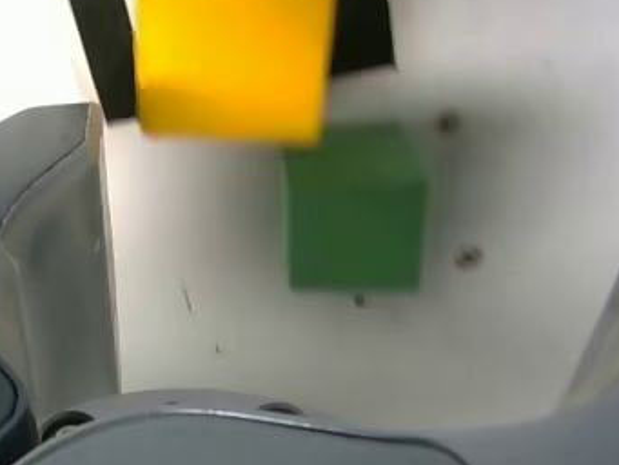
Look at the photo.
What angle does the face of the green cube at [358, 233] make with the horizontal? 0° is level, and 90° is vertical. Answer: 2 degrees.
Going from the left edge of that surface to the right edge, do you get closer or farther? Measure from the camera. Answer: Farther.
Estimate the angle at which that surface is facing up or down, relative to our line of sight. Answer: 31 degrees down.
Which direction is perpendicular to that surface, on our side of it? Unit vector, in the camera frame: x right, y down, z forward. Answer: (0.11, 0.50, -0.86)
